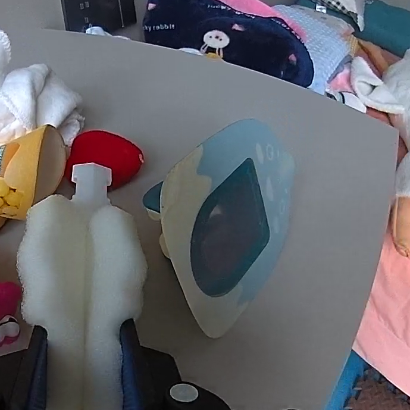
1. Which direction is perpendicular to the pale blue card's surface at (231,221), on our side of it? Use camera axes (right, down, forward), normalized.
(0.78, 0.06, -0.62)
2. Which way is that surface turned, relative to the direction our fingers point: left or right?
Right
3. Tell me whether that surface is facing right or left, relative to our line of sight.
Right
